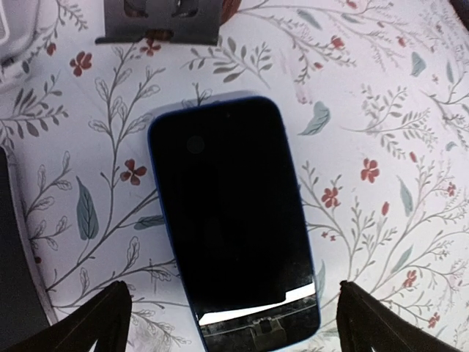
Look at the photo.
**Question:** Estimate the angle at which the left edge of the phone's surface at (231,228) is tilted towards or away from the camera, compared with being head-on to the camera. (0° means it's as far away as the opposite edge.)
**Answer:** 7° towards

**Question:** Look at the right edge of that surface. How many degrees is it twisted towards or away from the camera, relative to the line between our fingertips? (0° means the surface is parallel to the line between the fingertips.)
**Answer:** 8° away

